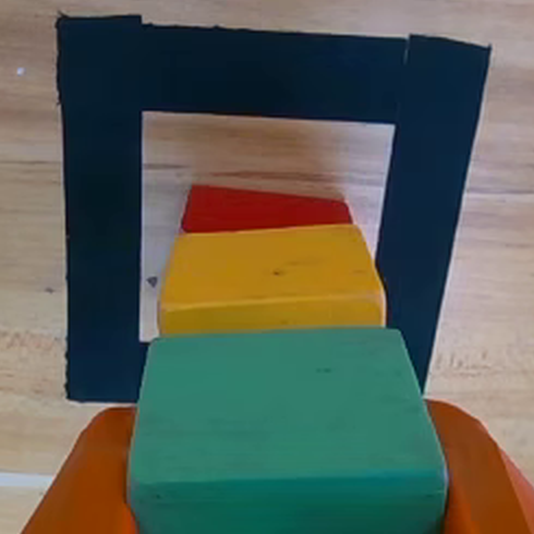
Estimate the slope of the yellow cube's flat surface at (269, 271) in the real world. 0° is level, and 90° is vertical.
89 degrees
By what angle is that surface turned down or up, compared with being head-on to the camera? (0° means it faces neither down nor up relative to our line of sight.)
up by 69 degrees
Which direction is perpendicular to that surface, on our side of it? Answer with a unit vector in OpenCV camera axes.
(-0.06, -0.93, -0.36)
